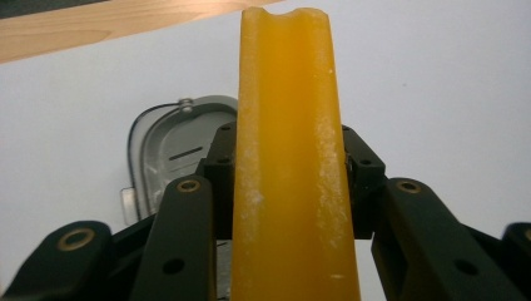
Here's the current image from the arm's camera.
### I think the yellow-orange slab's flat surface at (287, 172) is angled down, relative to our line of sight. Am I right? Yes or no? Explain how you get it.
Normal (right, down, forward): [0.00, -0.35, -0.94]
Result: no

